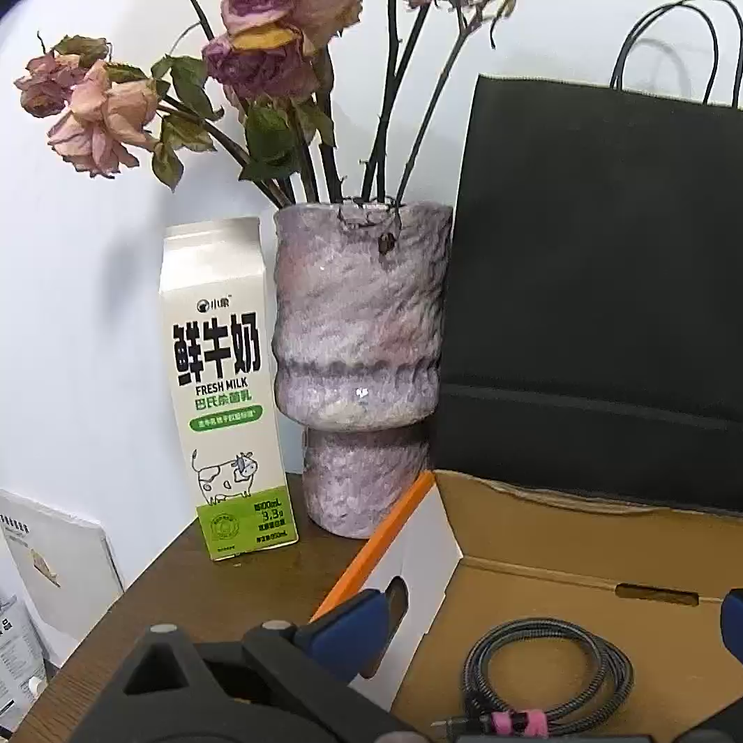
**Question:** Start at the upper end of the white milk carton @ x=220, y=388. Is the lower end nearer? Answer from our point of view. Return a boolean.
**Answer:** False

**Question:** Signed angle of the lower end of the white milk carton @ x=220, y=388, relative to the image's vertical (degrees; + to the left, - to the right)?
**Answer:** -7

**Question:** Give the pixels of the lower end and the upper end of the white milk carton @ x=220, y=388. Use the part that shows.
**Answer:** x=252, y=553 and x=211, y=221

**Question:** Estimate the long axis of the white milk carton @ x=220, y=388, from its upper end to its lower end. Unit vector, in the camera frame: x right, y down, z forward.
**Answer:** x=0.05, y=0.97, z=0.24

